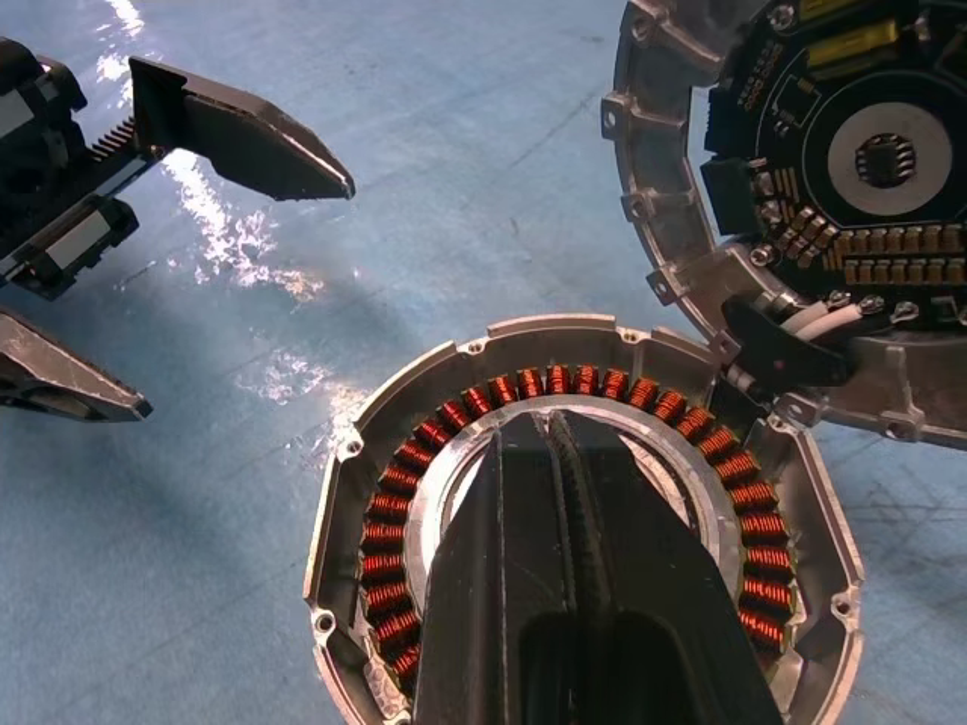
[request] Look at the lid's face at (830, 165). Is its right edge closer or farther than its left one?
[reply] closer
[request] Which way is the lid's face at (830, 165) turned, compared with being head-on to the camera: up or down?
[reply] down
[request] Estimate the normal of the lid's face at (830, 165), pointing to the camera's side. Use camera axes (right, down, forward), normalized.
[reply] [-0.76, 0.48, -0.44]
